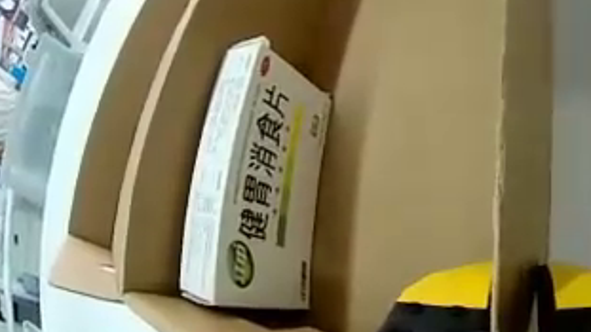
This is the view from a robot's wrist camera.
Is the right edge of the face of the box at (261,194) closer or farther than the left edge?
Farther.

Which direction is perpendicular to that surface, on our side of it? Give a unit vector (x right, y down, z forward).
[0.74, -0.01, -0.67]

